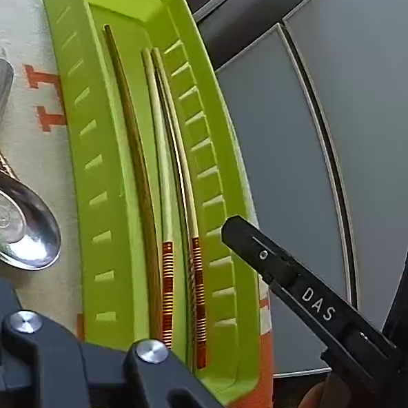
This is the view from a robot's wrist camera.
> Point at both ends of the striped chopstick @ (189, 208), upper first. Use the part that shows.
(154, 49) and (198, 370)
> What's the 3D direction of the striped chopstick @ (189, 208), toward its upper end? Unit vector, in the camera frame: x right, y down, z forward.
[-0.19, -0.96, 0.20]
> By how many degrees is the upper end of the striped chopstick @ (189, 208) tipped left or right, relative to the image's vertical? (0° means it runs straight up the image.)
Left by 8°.
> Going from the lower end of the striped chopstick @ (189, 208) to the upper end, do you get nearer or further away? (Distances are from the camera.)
Further away.
